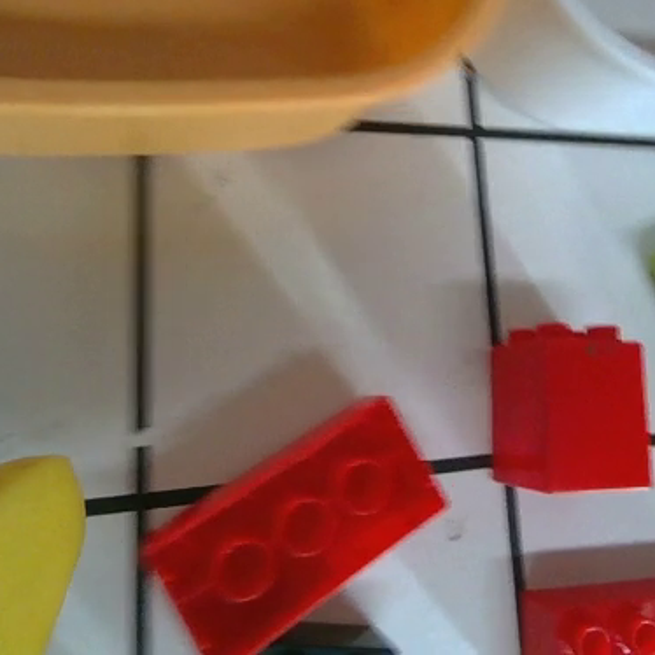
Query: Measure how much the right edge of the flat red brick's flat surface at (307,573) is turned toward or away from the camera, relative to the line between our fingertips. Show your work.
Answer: Normal (right, down, forward): [0.22, -0.11, -0.97]
Line between the fingertips: [0.99, 0.01, -0.12]
Result: 20° away
